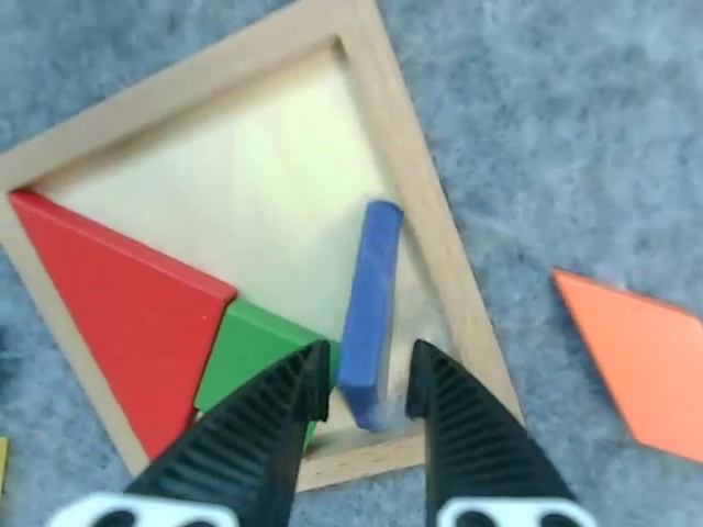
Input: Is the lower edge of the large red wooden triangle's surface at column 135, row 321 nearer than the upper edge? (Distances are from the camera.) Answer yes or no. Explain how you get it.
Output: Normal (right, down, forward): (-0.22, 0.25, -0.94)
Result: No
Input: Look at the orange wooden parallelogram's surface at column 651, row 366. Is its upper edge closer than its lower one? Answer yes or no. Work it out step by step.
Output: Normal (right, down, forward): (-0.22, 0.26, -0.94)
Result: Yes
